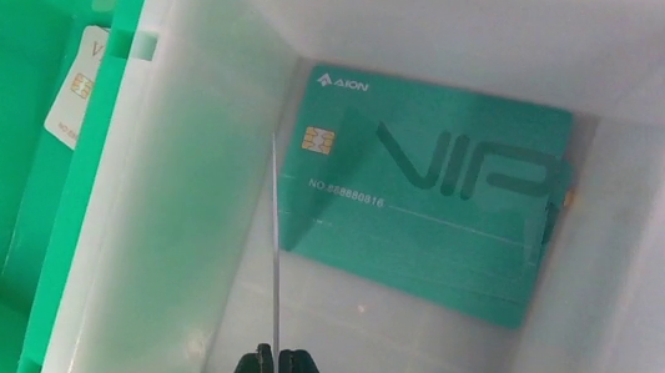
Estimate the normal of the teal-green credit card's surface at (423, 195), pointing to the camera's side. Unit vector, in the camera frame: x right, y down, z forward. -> x=-0.26, y=-0.10, z=-0.96
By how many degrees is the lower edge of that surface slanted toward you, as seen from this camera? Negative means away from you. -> 5
